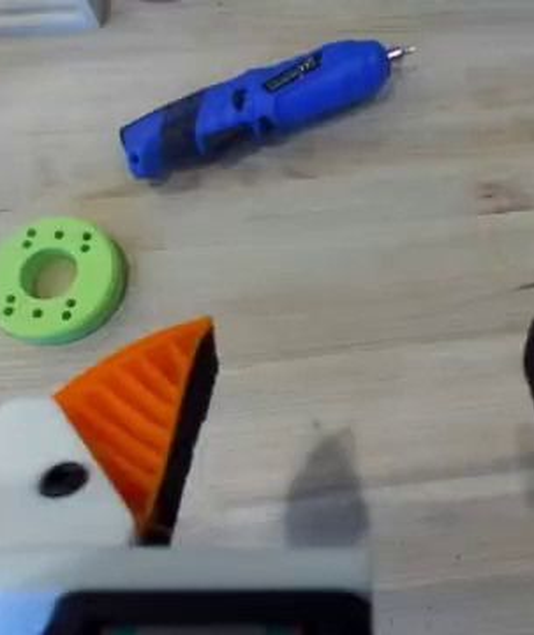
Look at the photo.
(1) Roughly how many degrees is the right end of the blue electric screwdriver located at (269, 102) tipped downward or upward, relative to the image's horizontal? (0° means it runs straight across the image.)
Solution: 20 degrees upward.
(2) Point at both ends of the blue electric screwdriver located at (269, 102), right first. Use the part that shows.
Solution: (413, 49) and (124, 154)
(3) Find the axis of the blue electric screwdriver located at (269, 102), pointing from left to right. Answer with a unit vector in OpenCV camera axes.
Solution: x=0.93, y=-0.37, z=-0.03
